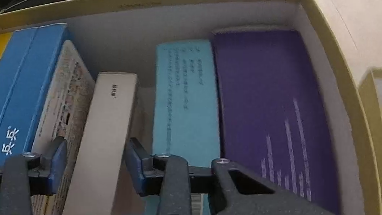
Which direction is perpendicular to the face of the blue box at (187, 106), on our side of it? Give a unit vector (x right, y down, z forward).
[-0.05, -0.48, -0.88]
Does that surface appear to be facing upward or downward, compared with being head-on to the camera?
upward
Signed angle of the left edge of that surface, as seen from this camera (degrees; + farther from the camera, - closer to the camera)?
4
